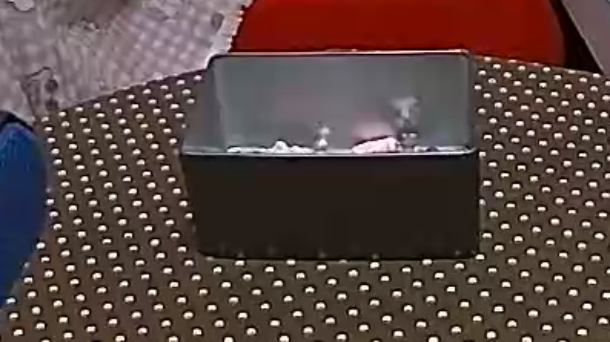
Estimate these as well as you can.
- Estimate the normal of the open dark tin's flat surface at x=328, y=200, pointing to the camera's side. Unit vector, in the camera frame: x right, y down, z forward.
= [-0.10, 0.62, -0.78]
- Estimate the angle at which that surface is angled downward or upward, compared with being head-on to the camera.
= down by 40°
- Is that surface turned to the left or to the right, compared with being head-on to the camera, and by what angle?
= left by 6°
